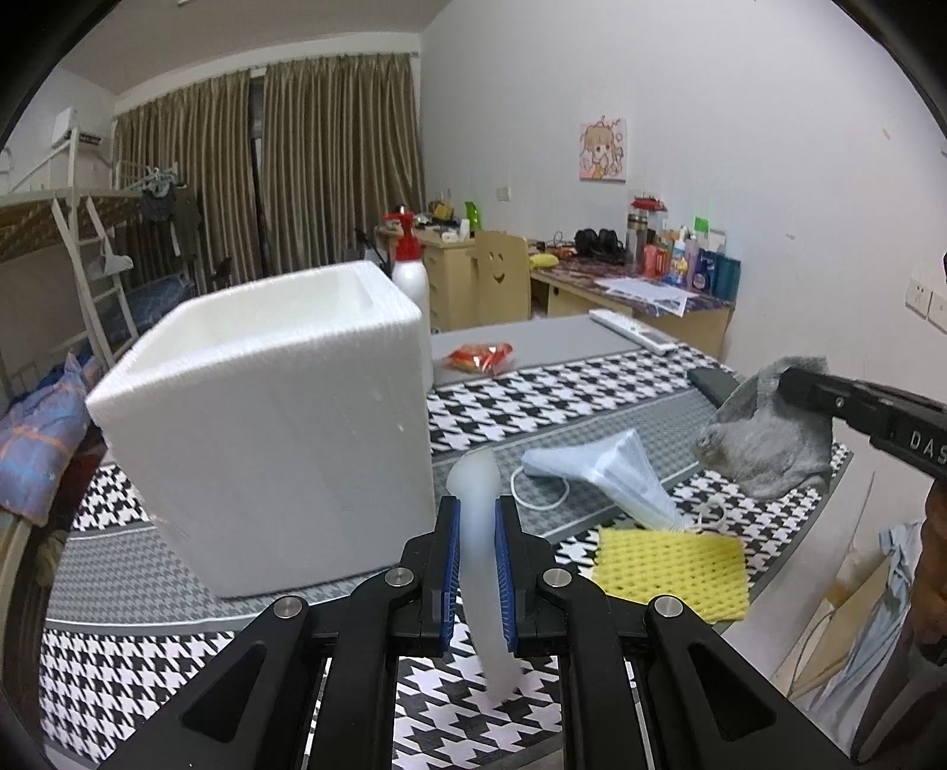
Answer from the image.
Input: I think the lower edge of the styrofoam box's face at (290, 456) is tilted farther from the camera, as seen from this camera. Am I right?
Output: yes
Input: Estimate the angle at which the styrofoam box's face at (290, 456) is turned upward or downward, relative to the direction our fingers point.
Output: down by 18°
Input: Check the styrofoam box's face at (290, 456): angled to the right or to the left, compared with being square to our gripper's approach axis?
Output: right
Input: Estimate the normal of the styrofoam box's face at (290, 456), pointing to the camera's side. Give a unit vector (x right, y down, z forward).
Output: x=0.39, y=0.45, z=-0.81
